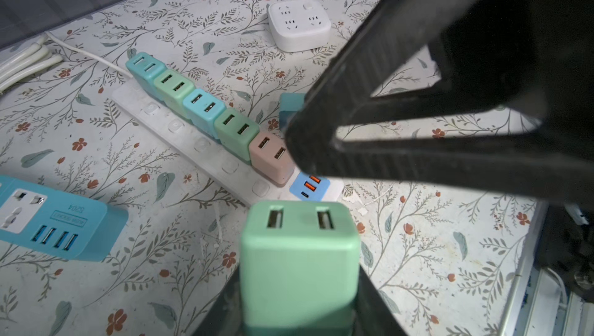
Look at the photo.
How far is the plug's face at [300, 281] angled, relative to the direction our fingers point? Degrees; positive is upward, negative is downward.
17
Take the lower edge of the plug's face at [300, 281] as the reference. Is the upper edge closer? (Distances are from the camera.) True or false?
true
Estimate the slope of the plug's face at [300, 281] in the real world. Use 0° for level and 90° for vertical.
37 deg
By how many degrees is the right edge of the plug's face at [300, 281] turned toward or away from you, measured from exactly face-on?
4 deg away
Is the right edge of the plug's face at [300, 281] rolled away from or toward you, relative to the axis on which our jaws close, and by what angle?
1 deg away
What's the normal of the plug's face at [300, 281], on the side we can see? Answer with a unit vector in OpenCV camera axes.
[0.04, 0.24, -0.97]
